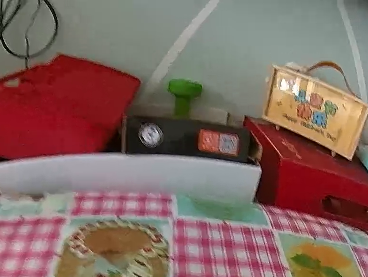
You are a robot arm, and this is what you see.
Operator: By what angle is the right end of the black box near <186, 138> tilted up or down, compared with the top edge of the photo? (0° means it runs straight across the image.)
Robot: down by 7 degrees
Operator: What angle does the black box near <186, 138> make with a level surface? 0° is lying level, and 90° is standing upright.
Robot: 4 degrees
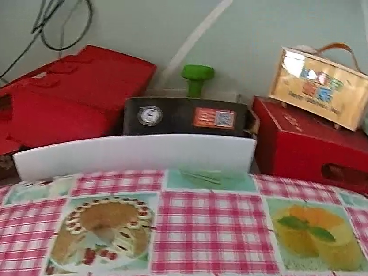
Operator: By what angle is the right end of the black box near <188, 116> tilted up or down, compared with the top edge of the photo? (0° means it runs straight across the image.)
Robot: down by 3 degrees
